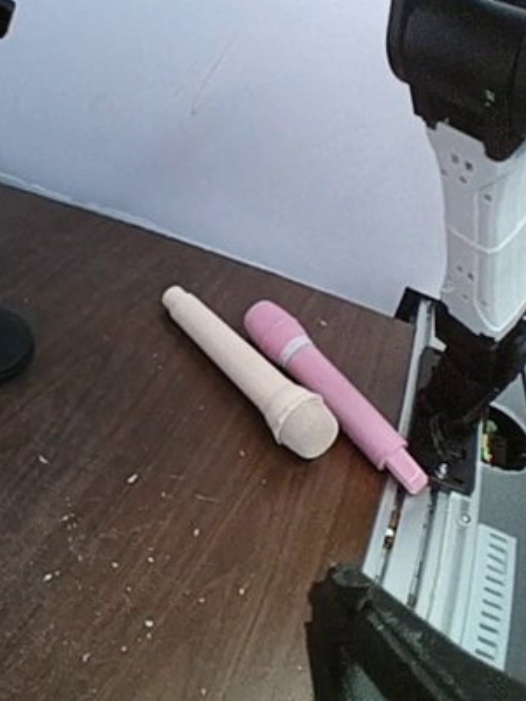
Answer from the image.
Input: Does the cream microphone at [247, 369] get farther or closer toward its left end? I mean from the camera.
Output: farther
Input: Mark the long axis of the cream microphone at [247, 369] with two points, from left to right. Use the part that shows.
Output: [166, 290] and [327, 450]
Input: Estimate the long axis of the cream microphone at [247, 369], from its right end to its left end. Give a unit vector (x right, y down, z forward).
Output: x=-0.59, y=-0.53, z=0.61
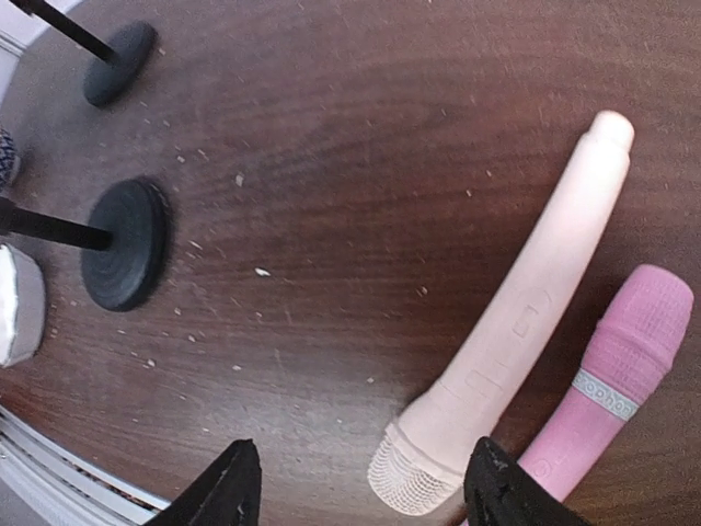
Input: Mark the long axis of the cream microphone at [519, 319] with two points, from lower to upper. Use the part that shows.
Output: [384, 502] and [619, 114]
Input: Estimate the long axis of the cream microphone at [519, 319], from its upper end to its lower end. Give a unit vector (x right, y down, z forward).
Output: x=-0.58, y=0.81, z=-0.06
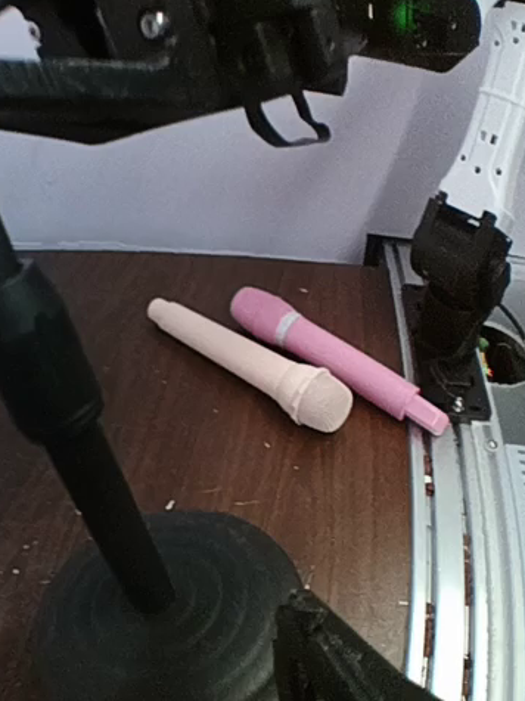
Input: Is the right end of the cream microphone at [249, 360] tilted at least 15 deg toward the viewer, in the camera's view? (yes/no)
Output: yes
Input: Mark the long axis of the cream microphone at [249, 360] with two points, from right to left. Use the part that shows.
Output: [348, 415] and [148, 306]
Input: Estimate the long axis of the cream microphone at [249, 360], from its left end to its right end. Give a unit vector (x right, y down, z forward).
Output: x=0.74, y=0.38, z=-0.56
